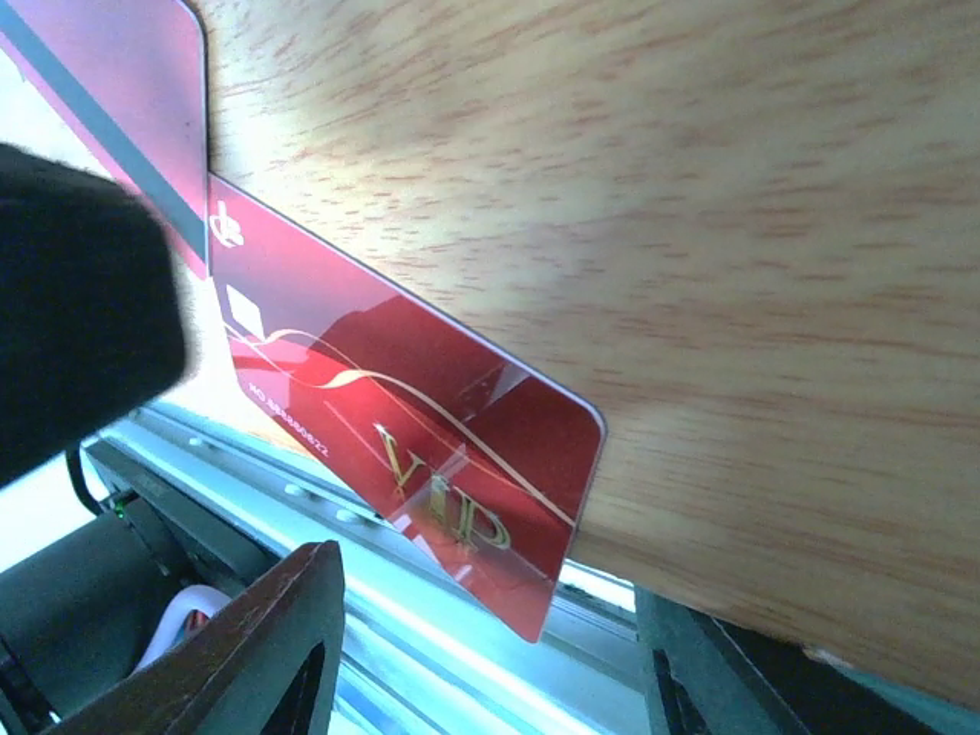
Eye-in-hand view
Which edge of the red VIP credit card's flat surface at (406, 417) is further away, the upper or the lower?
lower
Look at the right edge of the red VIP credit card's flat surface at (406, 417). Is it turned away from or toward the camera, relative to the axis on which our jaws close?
toward
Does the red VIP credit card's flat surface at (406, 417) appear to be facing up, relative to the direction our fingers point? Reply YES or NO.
NO
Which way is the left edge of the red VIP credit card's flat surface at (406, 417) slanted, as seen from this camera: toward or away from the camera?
away
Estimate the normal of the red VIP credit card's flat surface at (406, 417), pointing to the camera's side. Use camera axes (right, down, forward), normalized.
(-0.65, 0.44, -0.62)
